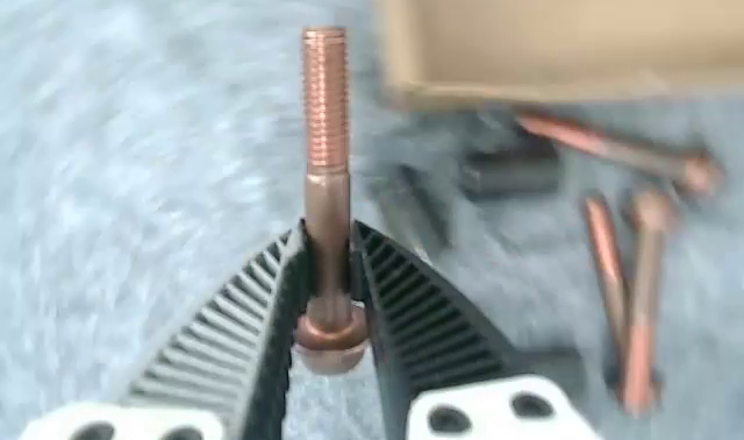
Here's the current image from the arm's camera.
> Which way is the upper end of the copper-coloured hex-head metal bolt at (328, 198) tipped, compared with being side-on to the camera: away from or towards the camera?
Towards.
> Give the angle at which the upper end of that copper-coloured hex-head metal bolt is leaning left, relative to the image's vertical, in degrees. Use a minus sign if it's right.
2
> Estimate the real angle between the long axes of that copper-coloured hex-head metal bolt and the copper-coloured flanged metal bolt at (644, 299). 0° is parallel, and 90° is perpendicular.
13 degrees.
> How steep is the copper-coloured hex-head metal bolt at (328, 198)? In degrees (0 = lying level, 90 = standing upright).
11 degrees.
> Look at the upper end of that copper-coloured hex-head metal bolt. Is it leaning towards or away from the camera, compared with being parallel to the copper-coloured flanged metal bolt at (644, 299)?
Towards.
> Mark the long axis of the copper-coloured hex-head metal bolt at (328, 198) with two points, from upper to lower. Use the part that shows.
(322, 27) and (334, 374)
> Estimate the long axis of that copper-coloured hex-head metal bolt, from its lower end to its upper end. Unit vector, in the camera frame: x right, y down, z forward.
(-0.02, -0.96, -0.28)
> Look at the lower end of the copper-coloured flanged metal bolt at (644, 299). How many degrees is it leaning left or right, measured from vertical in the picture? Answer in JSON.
{"direction": "left", "degrees": 5}
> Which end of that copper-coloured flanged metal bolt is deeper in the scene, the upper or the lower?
The lower end.
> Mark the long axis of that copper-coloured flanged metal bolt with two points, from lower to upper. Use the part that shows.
(634, 414) and (654, 190)
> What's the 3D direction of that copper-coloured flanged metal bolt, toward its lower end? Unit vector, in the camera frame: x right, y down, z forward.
(-0.08, 0.99, 0.09)
